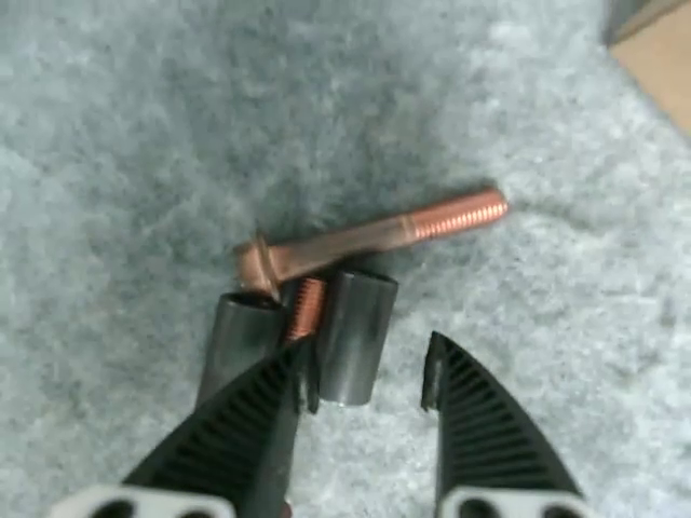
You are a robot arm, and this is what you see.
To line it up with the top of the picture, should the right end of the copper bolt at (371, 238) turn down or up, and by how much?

Turn it 15° down

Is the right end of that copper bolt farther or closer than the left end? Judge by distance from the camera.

Farther

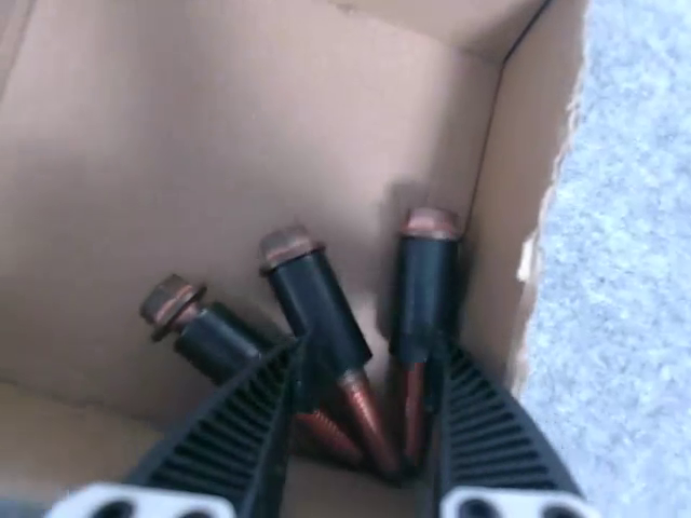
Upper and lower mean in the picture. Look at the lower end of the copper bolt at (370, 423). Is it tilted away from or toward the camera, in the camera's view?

Away

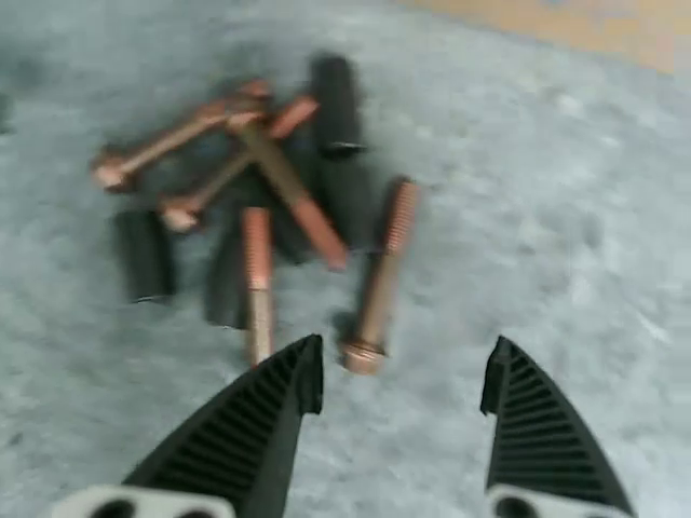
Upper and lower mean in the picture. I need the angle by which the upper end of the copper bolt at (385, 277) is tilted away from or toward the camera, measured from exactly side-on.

4° away

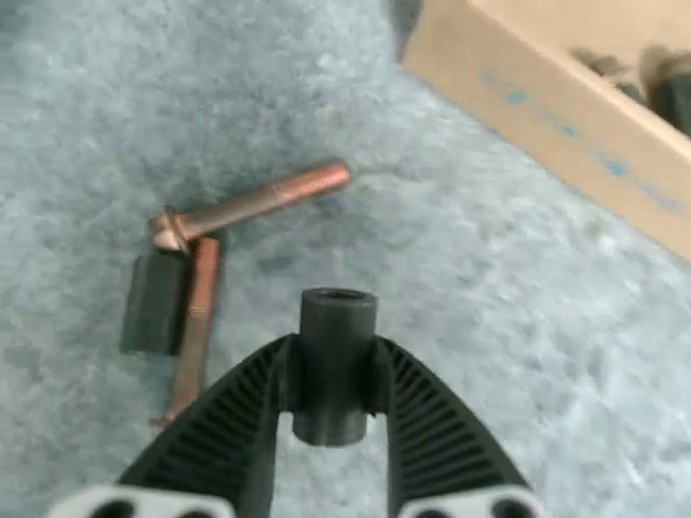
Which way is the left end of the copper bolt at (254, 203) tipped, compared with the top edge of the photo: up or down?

Down

